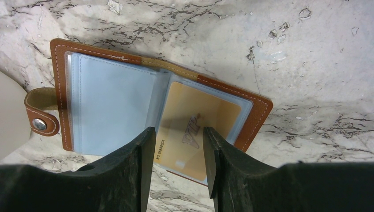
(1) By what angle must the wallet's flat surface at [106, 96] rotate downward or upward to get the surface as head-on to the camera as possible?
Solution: turn it up by 30 deg
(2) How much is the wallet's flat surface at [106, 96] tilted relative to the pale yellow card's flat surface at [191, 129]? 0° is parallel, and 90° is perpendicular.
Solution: 14 deg
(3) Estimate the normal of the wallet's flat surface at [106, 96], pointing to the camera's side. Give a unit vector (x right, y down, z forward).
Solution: x=0.05, y=0.51, z=-0.86
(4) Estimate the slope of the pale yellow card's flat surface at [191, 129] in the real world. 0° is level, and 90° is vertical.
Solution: 4 deg
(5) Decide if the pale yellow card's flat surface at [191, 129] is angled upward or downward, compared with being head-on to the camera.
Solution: down
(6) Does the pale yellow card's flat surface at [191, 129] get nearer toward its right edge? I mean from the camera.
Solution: yes
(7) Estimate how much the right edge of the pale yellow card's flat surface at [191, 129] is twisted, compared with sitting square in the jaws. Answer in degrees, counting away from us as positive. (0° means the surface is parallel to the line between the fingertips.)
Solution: -11
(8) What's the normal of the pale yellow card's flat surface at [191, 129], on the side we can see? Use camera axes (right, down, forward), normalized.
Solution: x=-0.19, y=0.43, z=-0.88
